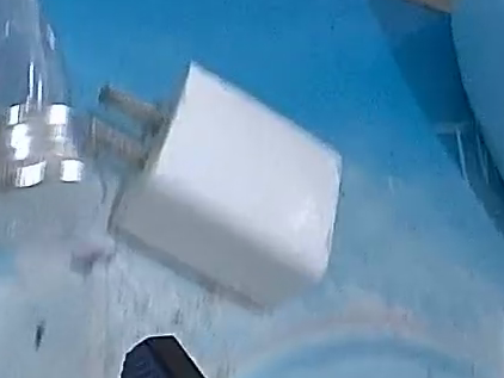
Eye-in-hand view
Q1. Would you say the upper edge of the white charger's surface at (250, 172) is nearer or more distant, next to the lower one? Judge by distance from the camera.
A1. More distant

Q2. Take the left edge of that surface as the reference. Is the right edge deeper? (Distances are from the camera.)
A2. Yes

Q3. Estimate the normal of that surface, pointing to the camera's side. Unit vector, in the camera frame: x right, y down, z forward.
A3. [0.53, -0.49, -0.69]

